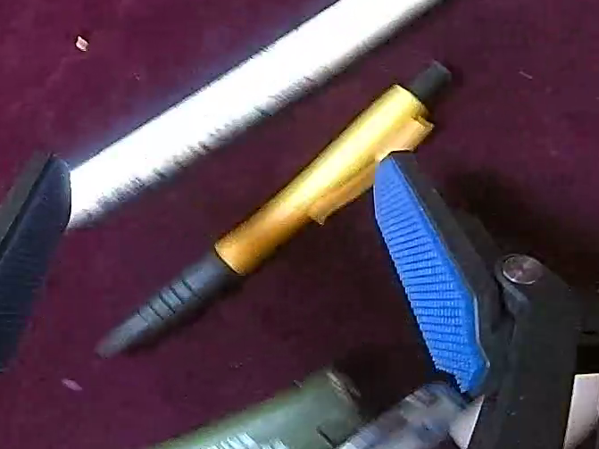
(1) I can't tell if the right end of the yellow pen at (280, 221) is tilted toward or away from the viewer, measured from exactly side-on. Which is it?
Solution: Toward
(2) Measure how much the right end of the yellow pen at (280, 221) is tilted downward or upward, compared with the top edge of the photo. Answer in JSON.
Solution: {"direction": "up", "degrees": 39}
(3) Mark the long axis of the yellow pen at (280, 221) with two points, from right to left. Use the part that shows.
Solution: (447, 70) and (99, 354)
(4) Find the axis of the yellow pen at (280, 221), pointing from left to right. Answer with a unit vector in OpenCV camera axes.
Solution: (0.76, -0.63, -0.17)
